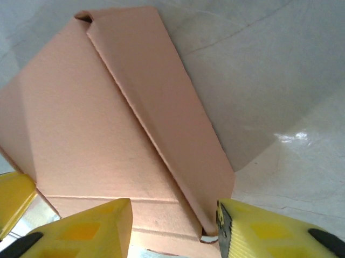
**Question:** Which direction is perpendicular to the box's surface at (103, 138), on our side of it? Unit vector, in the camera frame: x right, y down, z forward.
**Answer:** (-0.44, 0.51, -0.74)

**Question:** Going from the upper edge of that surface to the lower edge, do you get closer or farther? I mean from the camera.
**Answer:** Farther

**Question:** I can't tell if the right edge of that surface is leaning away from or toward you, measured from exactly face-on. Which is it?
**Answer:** Toward

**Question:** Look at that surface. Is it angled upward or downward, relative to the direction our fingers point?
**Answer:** Down

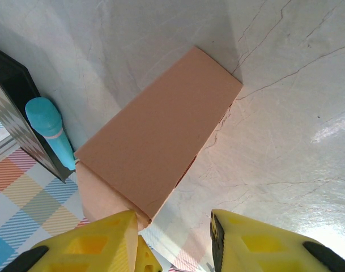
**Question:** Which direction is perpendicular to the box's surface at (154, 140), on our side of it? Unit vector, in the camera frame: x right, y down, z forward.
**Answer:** (0.24, -0.45, -0.86)

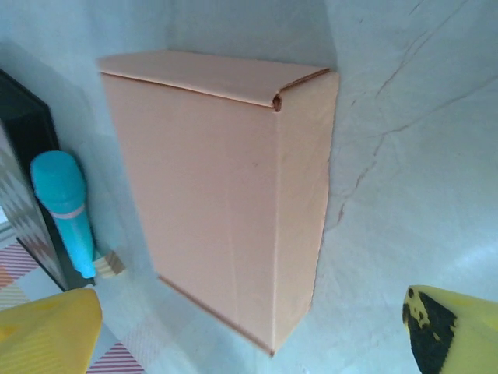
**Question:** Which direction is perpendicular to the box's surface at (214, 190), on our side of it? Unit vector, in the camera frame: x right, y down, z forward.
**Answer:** (-0.58, 0.45, -0.68)

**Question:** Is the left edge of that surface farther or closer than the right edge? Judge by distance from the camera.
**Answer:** Farther

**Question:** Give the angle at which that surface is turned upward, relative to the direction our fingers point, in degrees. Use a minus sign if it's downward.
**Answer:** -7

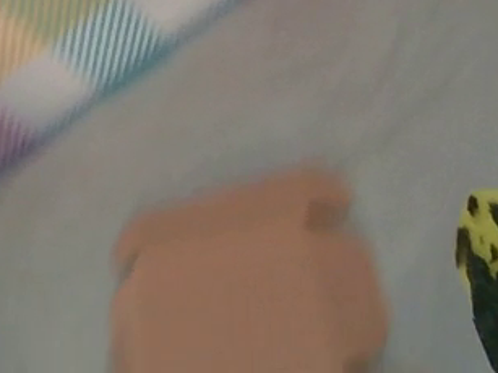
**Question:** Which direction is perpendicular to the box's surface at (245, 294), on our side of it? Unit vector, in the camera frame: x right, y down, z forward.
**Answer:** (-0.40, -0.32, -0.86)

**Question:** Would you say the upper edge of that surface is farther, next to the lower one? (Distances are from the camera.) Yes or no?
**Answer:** Yes

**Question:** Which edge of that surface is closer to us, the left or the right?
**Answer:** Right

